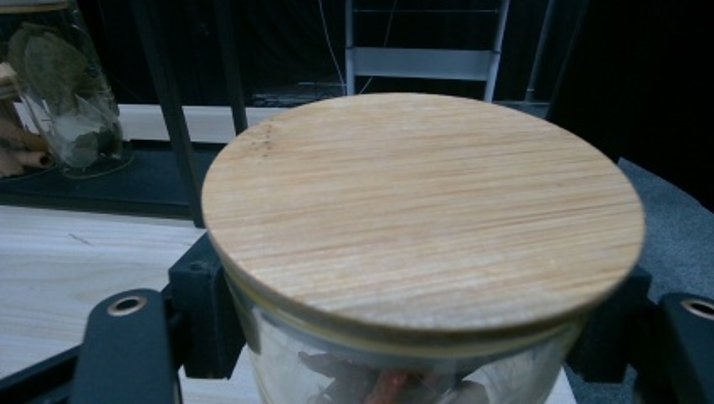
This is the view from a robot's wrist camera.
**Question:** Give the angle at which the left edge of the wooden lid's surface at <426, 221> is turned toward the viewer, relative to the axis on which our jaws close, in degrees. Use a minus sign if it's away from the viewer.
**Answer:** 1

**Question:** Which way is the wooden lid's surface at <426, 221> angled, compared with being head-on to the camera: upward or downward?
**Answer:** up

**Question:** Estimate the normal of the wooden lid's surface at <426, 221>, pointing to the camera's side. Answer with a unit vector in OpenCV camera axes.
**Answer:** (0.02, -0.78, -0.63)

